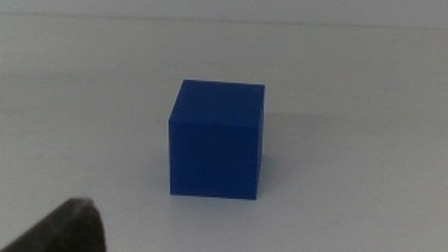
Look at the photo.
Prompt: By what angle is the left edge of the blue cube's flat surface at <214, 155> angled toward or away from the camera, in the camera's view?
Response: 8 degrees away

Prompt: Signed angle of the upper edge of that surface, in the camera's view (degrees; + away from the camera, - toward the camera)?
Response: -38

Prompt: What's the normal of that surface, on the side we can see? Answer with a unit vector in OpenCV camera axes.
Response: x=-0.10, y=0.57, z=-0.81

